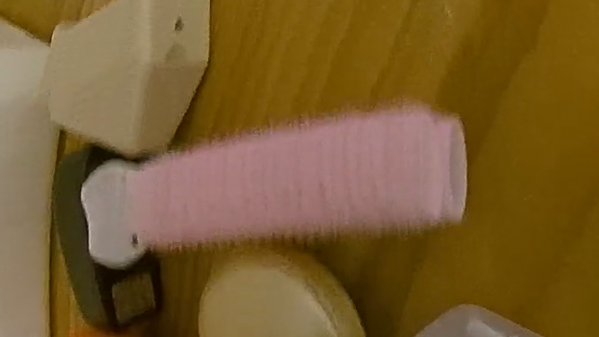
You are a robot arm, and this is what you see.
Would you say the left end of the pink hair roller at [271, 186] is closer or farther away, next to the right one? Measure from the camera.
Farther away.

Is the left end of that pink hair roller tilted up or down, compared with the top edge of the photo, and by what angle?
8° down.

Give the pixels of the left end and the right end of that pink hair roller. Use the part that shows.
[80, 222] and [467, 168]

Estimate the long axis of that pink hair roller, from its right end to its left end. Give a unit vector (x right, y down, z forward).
x=-0.81, y=0.09, z=0.58

